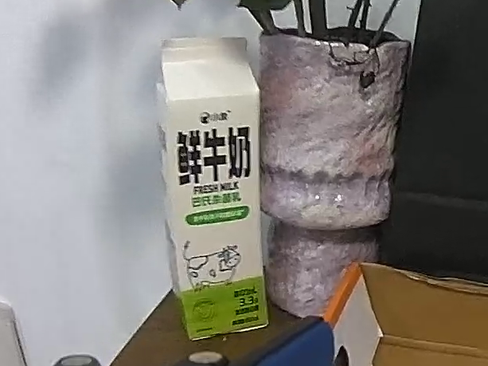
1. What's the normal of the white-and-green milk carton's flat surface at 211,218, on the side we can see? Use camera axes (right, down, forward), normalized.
x=0.25, y=0.31, z=-0.92
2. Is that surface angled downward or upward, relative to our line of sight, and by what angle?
down by 21 degrees
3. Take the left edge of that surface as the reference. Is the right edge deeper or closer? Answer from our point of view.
deeper
